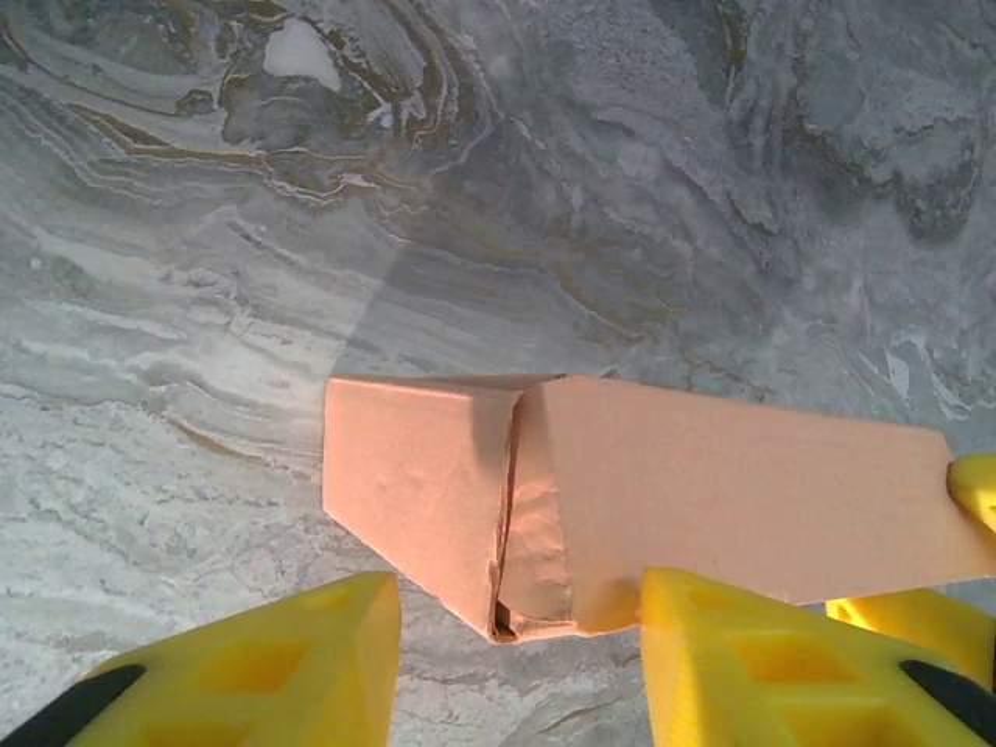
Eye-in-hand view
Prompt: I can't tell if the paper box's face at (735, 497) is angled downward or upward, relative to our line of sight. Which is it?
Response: up

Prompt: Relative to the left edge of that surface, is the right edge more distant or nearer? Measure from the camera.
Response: more distant

